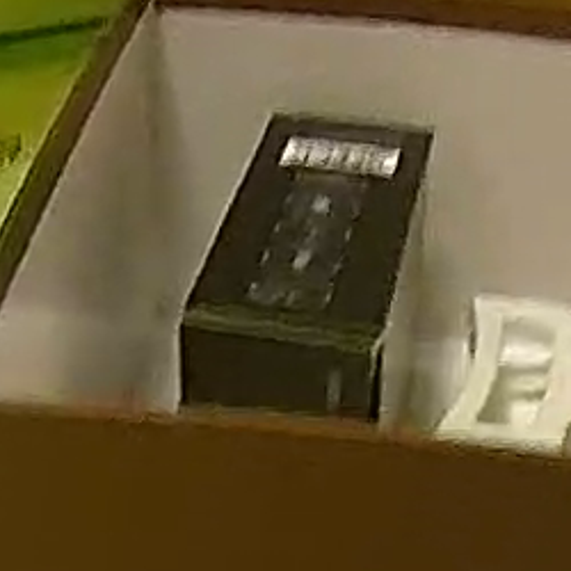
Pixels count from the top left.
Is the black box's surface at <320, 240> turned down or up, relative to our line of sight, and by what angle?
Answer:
Up by 63°.
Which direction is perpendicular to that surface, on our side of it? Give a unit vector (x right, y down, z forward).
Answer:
x=0.06, y=-0.88, z=-0.47
